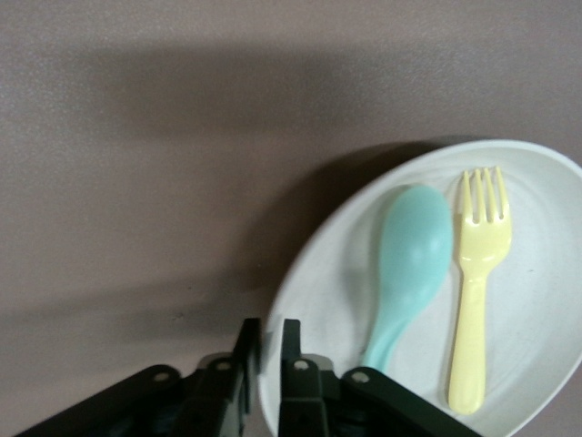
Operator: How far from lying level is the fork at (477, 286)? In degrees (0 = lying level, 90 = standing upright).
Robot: 2 degrees
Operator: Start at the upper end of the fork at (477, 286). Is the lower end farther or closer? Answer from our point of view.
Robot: Farther
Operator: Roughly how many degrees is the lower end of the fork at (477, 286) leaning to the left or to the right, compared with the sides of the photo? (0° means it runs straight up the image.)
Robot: 7 degrees left
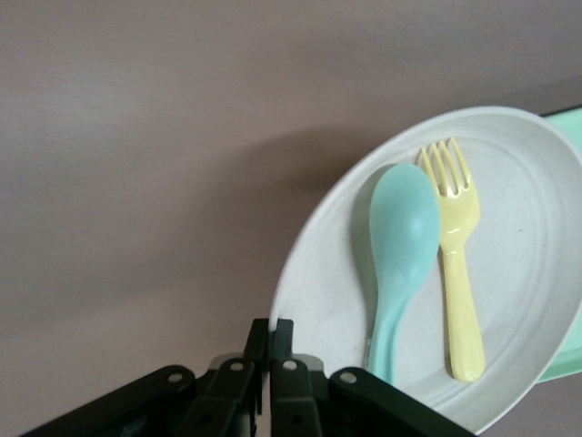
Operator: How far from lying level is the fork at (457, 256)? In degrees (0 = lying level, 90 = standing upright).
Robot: 2 degrees
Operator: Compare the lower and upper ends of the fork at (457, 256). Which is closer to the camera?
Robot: Upper
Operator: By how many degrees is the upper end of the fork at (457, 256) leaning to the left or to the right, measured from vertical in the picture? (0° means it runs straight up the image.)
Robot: 4 degrees left
